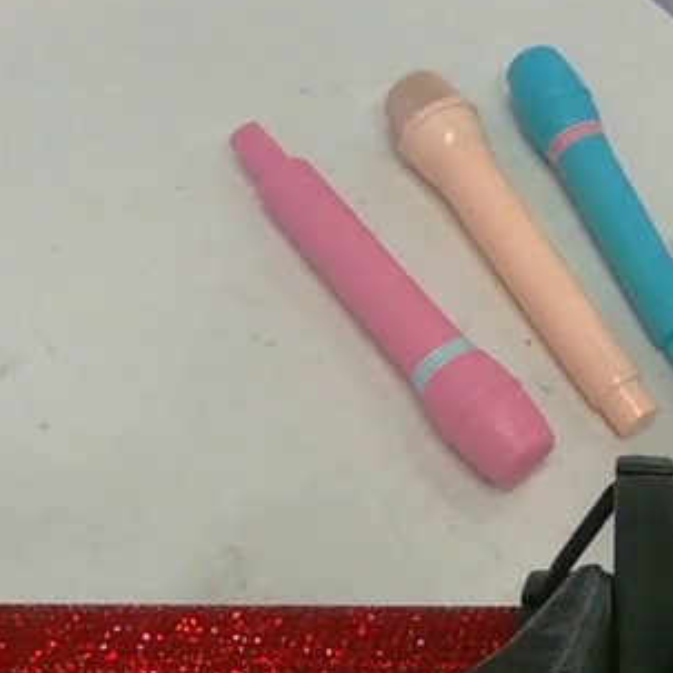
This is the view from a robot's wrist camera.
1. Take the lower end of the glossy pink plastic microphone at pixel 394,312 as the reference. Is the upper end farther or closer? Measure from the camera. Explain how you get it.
Ends: upper 239,129; lower 532,473
Axis, lower to upper (right, down, forward): [-0.54, -0.69, 0.48]
Result: farther
